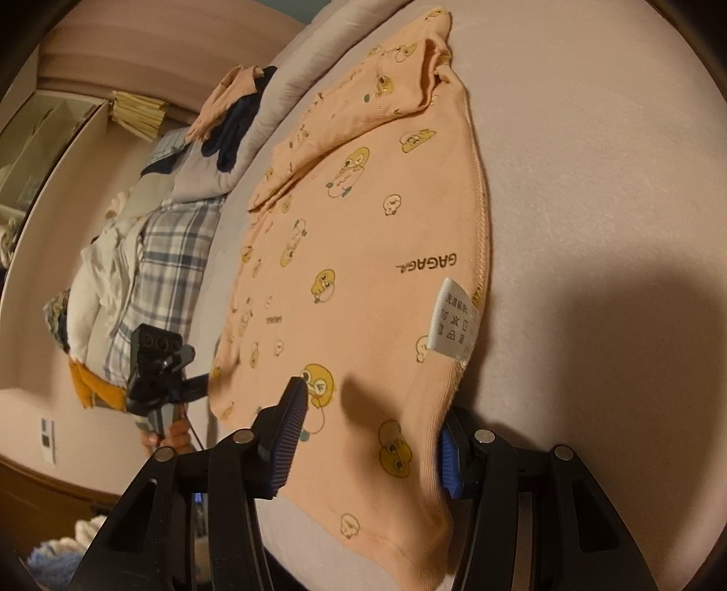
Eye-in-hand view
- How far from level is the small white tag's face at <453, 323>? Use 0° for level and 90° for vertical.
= 88°
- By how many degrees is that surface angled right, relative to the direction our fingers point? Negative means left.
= 38
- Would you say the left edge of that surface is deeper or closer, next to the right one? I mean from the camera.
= closer
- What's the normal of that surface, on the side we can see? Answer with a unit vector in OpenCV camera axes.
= (0.61, 0.00, -0.79)
